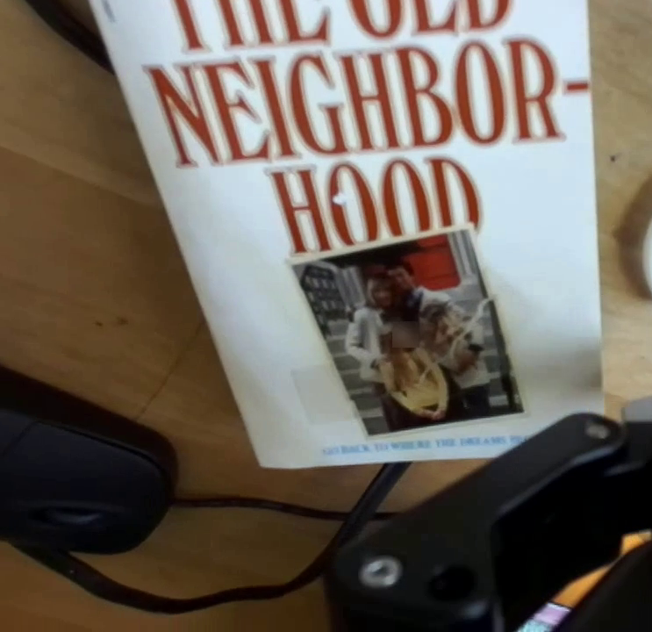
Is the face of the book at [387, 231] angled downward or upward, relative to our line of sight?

downward

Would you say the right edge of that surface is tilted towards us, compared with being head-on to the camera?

yes

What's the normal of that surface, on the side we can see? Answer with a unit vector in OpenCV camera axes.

(-0.29, 0.45, -0.84)

